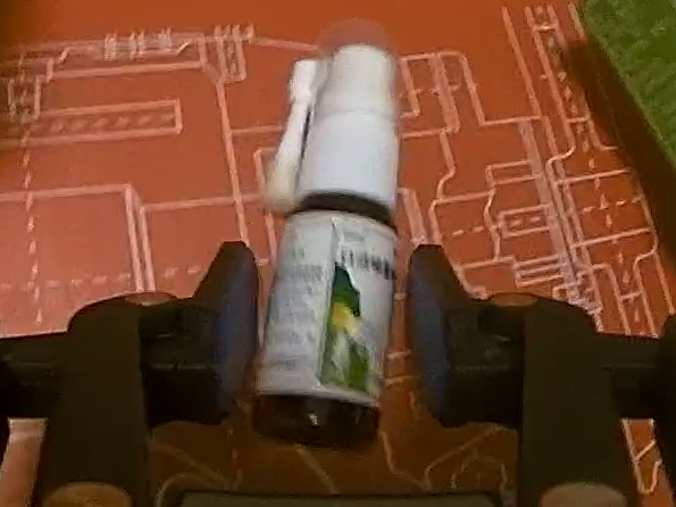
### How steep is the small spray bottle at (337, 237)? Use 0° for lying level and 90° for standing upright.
14°

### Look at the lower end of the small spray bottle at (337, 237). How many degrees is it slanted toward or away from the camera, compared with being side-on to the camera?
33° toward the camera

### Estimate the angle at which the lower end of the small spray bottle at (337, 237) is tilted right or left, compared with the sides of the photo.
4° left

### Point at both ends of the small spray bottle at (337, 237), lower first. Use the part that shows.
(320, 445) and (353, 27)

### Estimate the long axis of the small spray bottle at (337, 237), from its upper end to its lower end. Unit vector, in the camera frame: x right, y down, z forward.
x=-0.07, y=0.87, z=-0.49

